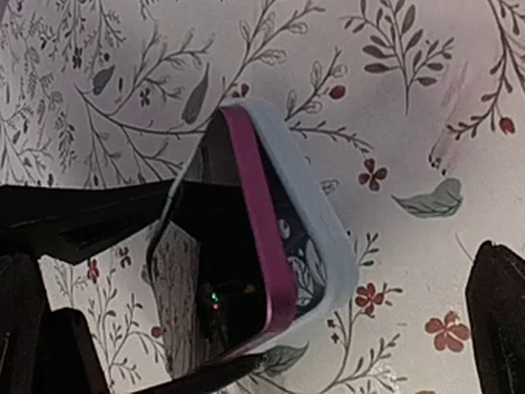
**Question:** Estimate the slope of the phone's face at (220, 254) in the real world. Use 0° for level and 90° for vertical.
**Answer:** 22 degrees

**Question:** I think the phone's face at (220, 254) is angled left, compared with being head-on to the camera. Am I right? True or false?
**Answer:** true

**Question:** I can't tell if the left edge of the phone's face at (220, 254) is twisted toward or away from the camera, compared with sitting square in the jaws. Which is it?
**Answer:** away

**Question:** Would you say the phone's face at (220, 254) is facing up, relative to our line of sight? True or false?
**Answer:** false

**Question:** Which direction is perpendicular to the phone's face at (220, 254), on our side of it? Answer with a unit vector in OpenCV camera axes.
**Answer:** [-0.91, 0.09, -0.42]

